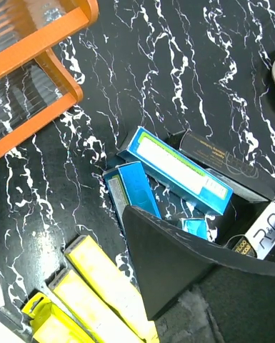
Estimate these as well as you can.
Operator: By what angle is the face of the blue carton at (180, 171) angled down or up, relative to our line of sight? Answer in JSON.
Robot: {"direction": "up", "degrees": 12}
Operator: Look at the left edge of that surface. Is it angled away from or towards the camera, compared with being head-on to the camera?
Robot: towards
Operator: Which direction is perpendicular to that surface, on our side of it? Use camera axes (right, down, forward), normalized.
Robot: (0.48, -0.17, -0.86)
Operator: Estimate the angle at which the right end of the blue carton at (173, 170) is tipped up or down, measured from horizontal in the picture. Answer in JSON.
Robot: {"direction": "down", "degrees": 35}
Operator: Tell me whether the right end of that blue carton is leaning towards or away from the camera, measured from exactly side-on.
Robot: away
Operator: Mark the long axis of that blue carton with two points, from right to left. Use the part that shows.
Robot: (227, 208) and (126, 137)
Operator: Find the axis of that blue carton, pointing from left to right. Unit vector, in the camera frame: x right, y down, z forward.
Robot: (0.76, 0.55, 0.34)
